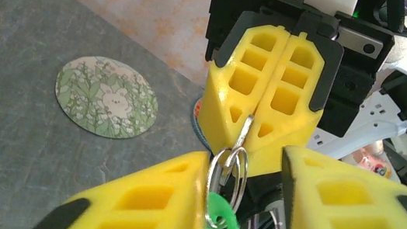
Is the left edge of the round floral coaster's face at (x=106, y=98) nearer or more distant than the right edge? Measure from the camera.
nearer
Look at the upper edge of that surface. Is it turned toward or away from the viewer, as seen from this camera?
away
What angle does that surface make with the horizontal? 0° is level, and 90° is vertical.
1 degree
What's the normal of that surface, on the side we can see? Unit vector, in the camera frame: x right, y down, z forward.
[0.56, -0.57, -0.61]
